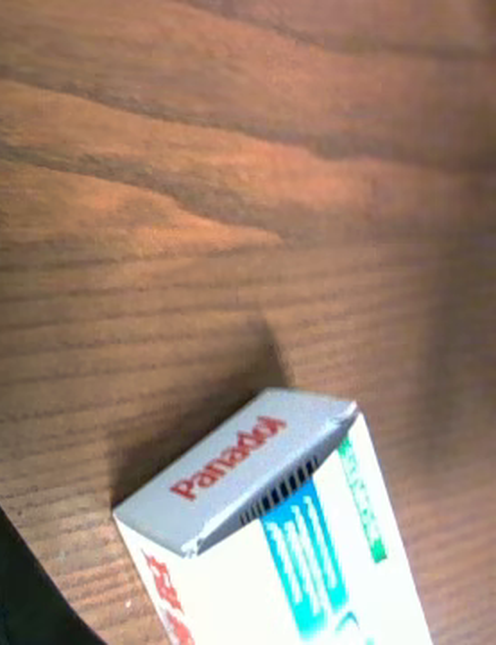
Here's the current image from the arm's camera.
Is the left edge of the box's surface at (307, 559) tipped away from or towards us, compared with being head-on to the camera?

Towards

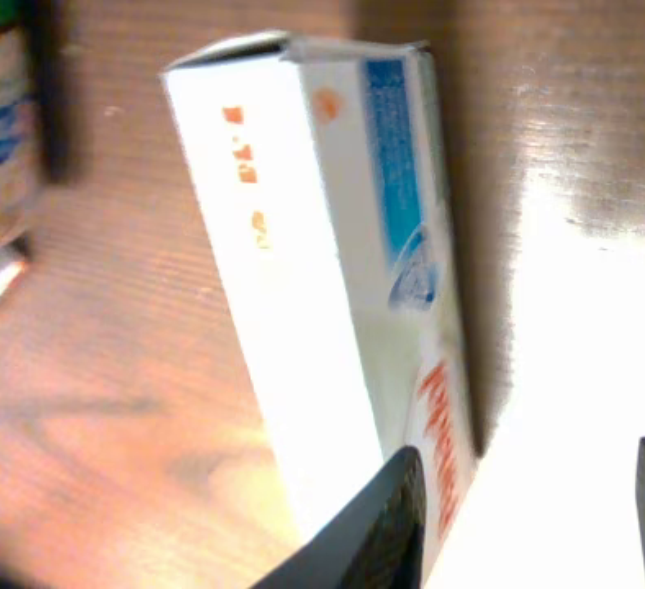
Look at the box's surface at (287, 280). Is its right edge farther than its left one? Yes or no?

No

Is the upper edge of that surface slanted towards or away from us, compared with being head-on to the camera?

Towards

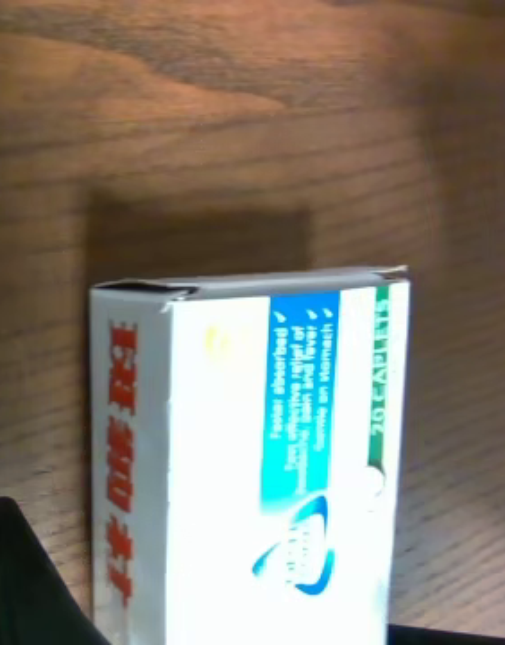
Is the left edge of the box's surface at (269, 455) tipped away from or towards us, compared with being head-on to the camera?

Towards

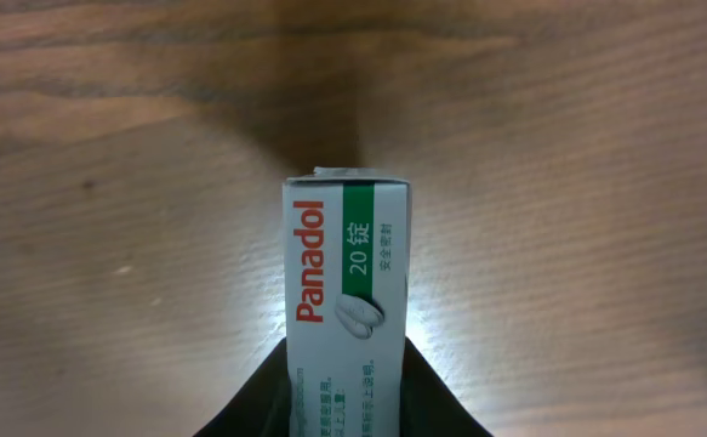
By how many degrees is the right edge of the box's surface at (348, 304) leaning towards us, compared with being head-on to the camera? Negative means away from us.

2

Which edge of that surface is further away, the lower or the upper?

Lower

